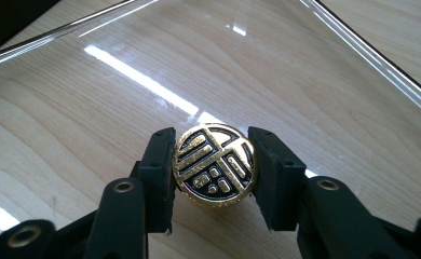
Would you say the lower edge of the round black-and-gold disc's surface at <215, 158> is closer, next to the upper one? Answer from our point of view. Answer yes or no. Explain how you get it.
Normal (right, down, forward): [0.02, -0.35, -0.94]
Result: Yes
